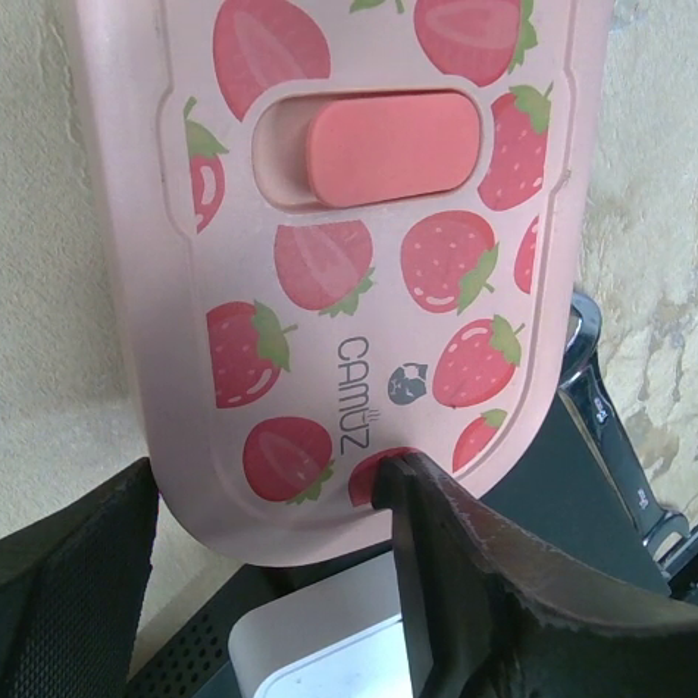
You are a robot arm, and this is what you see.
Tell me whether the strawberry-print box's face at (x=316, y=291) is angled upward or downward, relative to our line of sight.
down
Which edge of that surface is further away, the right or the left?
right
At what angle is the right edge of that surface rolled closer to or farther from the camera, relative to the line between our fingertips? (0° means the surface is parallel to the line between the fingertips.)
23° farther
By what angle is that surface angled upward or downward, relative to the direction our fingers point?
26° up
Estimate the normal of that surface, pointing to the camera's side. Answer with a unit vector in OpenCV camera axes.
(0.44, 0.34, -0.83)
